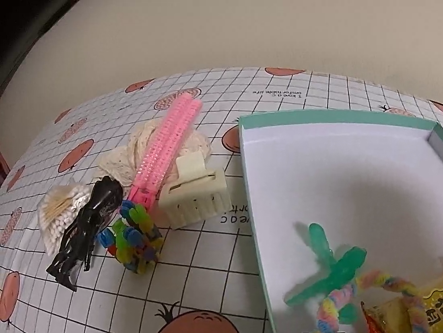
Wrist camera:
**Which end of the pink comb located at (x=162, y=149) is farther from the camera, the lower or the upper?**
the upper end

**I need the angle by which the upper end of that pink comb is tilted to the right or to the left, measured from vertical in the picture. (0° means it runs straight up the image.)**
to the right by 26 degrees

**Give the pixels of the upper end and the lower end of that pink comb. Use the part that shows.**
(x=193, y=96) and (x=138, y=206)

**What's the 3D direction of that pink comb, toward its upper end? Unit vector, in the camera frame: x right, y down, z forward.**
[0.39, -0.89, 0.24]

